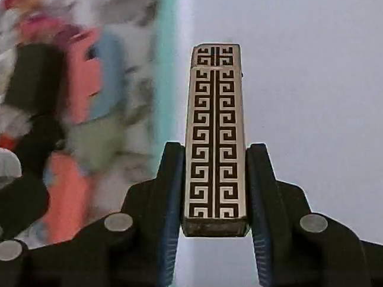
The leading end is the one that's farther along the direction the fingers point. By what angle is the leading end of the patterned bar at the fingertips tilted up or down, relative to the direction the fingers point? 29° up
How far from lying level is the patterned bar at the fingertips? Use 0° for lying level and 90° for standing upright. 23°
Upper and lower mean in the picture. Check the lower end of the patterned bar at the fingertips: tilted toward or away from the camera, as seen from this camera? Toward
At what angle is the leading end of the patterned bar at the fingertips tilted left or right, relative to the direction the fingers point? 2° right
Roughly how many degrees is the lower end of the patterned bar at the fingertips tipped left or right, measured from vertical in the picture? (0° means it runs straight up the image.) 1° left
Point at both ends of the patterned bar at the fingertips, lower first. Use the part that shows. (214, 237) and (218, 42)
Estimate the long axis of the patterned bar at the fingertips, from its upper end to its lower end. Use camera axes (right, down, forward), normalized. (-0.06, 0.84, -0.54)
